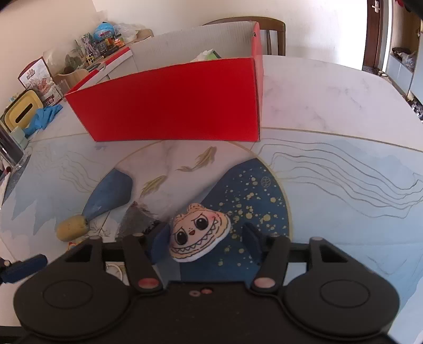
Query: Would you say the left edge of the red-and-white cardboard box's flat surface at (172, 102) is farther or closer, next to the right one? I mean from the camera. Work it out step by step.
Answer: Normal (right, down, forward): x=-0.21, y=0.82, z=-0.52
Result: farther
